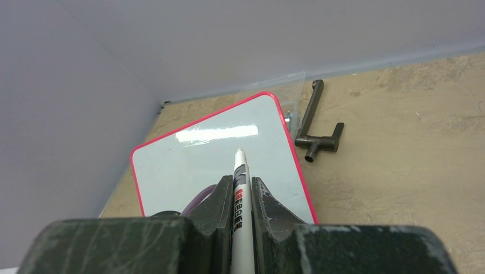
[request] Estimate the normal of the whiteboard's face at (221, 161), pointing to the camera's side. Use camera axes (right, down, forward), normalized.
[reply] [-0.41, -0.04, -0.91]
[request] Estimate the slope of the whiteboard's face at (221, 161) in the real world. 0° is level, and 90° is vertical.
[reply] 35 degrees
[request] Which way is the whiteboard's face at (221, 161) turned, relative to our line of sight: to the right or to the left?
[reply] to the left
